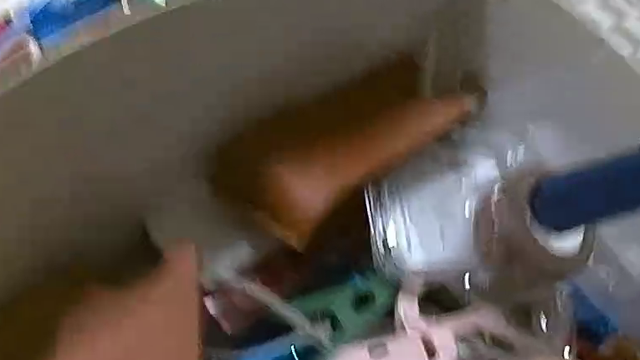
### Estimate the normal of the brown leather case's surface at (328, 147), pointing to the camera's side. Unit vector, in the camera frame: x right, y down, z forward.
x=0.17, y=-0.62, z=-0.76

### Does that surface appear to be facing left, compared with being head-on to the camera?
no

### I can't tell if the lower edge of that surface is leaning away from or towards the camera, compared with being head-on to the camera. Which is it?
towards

